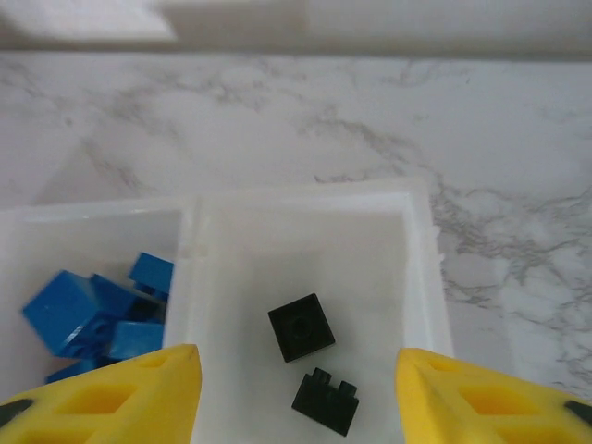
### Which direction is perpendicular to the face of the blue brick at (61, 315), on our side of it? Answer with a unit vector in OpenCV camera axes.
(-0.16, -0.38, -0.91)

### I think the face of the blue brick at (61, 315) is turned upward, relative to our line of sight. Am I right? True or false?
true

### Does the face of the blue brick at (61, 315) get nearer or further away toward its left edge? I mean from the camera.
further away

